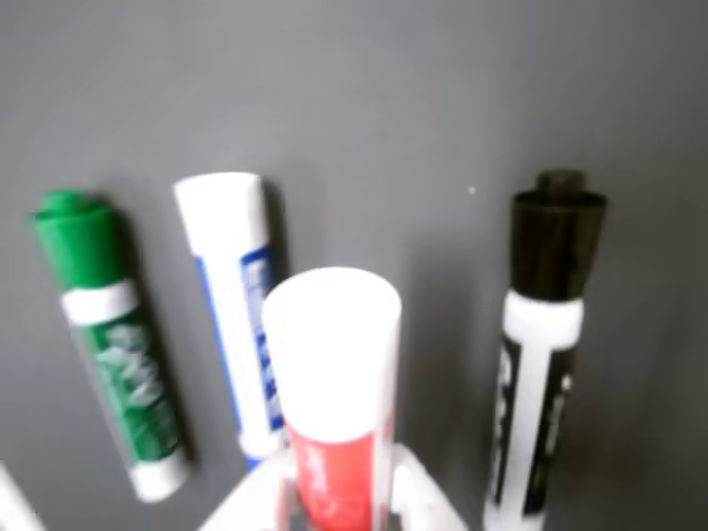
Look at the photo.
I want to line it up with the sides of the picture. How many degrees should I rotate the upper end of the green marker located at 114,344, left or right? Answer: Turn it 20° right.
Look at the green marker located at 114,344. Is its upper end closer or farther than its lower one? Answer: Closer.
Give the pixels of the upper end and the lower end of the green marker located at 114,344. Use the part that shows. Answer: 60,190 and 169,495
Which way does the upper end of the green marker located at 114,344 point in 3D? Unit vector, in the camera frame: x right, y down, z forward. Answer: (-0.04, -0.92, -0.40)
